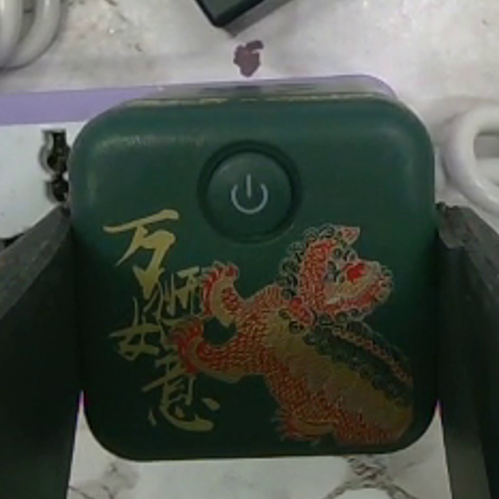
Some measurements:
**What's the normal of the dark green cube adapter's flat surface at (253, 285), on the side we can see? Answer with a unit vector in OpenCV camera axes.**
x=-0.05, y=0.20, z=-0.98

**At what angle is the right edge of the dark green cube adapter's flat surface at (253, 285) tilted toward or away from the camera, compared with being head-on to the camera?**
toward the camera by 3 deg

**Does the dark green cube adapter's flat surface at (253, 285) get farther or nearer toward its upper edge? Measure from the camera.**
nearer

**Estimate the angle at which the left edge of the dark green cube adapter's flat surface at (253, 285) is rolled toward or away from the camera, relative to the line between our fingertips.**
toward the camera by 2 deg

